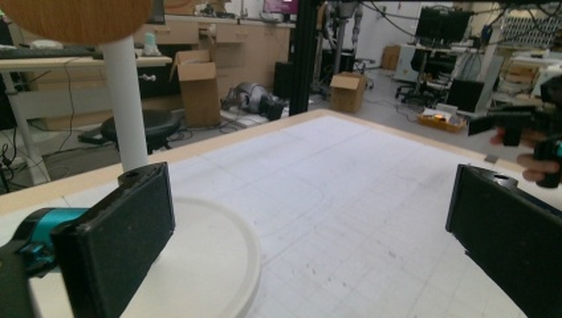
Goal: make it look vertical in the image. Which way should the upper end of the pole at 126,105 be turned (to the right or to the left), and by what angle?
turn it right by 9°
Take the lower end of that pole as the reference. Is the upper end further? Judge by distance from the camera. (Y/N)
N
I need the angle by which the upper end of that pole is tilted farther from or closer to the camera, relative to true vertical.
farther by 2°
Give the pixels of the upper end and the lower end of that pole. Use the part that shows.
115,35 and 136,169
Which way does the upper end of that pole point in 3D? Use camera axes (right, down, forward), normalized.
x=0.05, y=-0.91, z=-0.40
